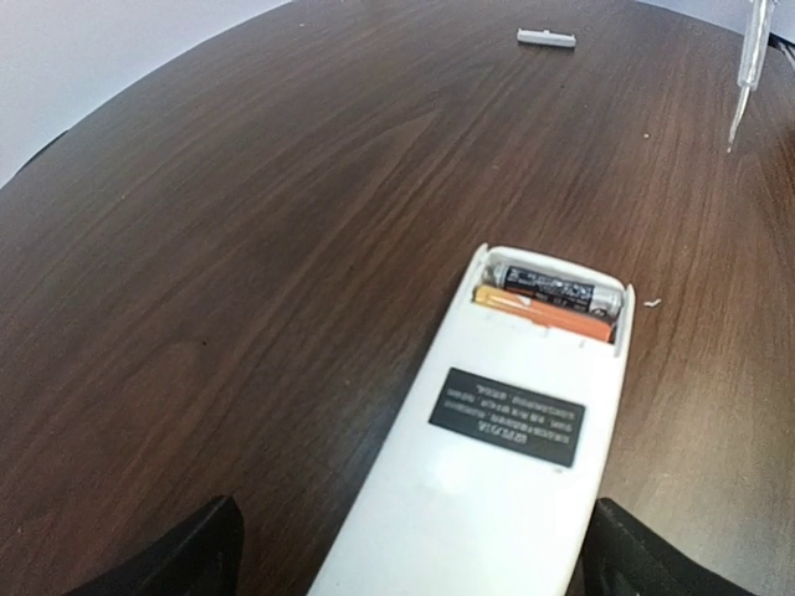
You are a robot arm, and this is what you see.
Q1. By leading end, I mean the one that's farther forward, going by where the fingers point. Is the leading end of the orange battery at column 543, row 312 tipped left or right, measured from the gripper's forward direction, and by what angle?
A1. 66 degrees left

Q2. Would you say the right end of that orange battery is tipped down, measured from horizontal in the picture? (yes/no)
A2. Yes

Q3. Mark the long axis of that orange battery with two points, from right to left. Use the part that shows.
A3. column 610, row 334 and column 475, row 291

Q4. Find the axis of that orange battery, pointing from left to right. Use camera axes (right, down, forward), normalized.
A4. (0.89, 0.29, -0.35)

